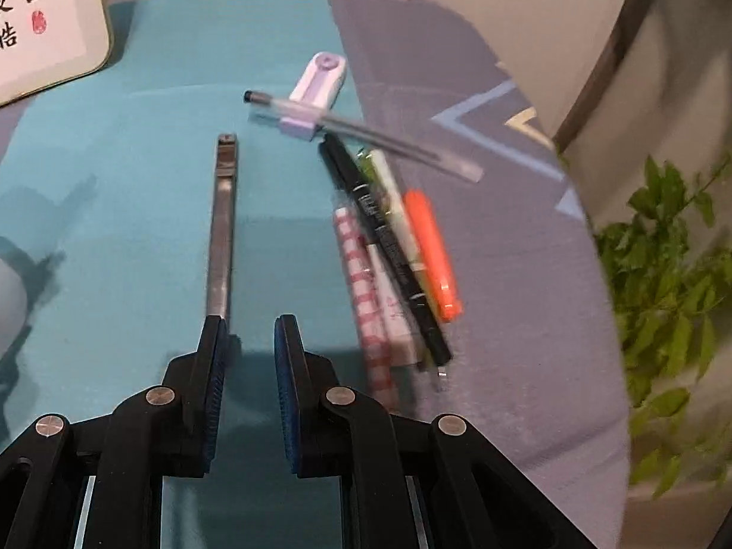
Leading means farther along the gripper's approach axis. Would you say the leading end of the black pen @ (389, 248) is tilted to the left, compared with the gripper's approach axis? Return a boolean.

True

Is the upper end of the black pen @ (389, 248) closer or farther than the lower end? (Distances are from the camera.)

Farther

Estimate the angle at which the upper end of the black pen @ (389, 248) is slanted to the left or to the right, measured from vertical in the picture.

28° left

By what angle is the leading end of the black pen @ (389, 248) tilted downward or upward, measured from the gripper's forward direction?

34° up

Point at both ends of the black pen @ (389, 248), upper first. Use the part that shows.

(324, 135) and (444, 366)

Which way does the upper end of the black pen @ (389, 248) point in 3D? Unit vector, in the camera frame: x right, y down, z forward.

x=-0.37, y=-0.80, z=0.47

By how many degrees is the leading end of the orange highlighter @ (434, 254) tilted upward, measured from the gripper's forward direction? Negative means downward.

45

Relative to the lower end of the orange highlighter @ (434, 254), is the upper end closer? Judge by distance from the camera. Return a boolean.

False

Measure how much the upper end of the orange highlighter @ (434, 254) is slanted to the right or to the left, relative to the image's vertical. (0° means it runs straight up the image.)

17° left

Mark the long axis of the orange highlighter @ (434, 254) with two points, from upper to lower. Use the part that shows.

(411, 189) and (452, 320)

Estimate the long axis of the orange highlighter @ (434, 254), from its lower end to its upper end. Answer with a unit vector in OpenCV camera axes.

x=-0.21, y=-0.91, z=0.34

